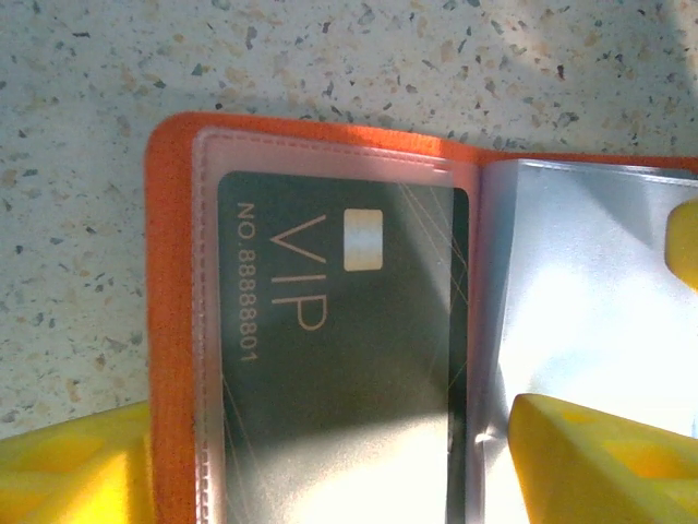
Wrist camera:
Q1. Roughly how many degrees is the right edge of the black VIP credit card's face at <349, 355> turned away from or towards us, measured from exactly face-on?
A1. 29 degrees away from us.

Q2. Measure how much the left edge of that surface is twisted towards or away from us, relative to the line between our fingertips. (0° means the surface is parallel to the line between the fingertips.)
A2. 29 degrees towards us.

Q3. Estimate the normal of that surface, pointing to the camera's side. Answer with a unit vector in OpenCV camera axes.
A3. (0.47, 0.06, -0.88)

